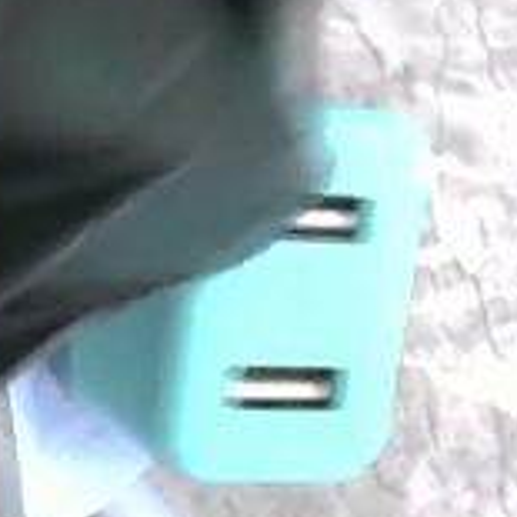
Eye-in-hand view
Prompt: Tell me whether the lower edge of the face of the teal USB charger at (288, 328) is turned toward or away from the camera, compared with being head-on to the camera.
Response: away

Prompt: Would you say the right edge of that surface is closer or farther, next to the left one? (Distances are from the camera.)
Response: farther

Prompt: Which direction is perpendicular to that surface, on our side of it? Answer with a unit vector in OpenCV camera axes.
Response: [0.43, 0.21, -0.88]

